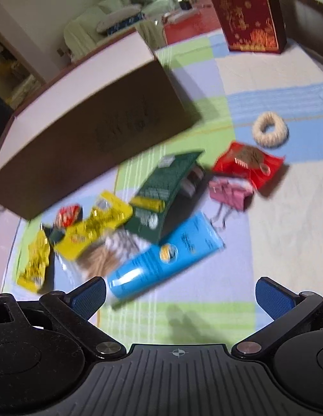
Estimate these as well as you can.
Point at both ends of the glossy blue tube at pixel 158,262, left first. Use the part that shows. 103,298 and 212,225
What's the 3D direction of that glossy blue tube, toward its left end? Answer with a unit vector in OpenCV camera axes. (-0.83, 0.55, -0.09)
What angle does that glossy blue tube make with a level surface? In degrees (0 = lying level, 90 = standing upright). 11°
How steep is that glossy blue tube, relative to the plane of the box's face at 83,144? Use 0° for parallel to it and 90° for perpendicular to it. 15°
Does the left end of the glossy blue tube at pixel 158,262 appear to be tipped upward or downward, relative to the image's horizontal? down
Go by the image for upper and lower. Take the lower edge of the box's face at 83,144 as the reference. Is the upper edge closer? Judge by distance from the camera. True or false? true
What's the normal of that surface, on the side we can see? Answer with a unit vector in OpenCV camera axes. (0.26, 0.76, -0.59)
